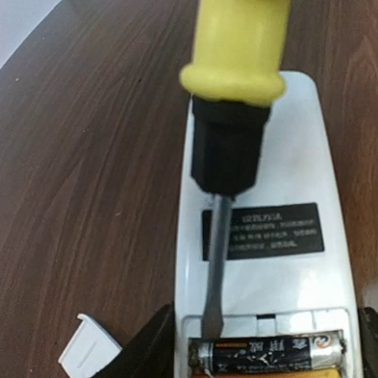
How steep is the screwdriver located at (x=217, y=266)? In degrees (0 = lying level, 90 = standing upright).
50 deg.

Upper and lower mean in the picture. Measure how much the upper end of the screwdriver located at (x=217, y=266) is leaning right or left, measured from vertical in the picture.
5 deg right.

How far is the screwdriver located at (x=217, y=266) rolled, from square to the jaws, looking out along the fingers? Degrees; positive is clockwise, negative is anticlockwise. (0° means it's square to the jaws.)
9

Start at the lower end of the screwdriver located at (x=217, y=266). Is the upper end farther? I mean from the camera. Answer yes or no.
No.

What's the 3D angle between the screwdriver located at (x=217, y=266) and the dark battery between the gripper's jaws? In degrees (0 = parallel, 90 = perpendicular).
79 deg.

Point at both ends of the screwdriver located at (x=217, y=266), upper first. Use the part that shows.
(x=223, y=195) and (x=211, y=338)

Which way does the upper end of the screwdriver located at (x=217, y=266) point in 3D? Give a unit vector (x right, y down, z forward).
(0.05, -0.87, -0.48)

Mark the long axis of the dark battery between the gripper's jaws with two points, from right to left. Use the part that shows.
(x=344, y=350) and (x=189, y=353)

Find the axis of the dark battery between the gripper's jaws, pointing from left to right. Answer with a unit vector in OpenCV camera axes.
(0.97, -0.02, -0.25)

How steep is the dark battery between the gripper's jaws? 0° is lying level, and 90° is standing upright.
14 deg.

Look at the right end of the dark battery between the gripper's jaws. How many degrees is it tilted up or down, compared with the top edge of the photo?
1 deg up.

